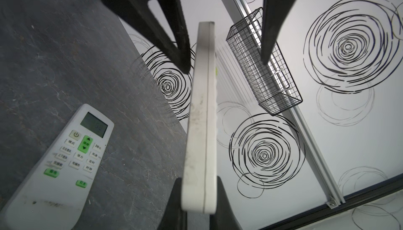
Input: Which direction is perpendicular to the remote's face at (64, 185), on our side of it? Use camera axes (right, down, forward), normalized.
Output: (0.86, -0.48, -0.18)
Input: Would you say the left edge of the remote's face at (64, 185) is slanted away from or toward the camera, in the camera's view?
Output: toward
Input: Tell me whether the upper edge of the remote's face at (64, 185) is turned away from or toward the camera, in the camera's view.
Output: away
